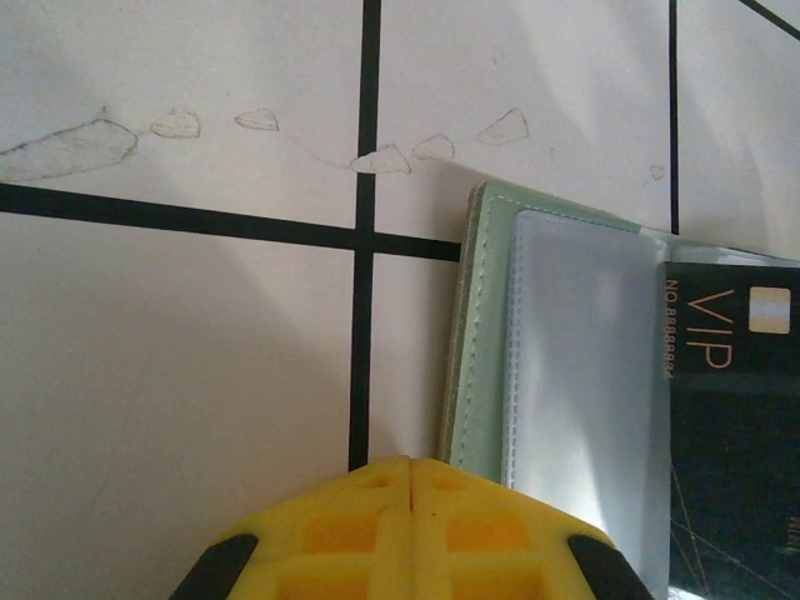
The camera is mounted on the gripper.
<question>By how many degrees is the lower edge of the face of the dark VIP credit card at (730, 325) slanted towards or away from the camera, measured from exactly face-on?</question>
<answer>3° towards</answer>
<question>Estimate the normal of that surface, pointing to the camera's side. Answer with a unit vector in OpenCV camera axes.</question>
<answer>[-0.29, -0.10, -0.95]</answer>
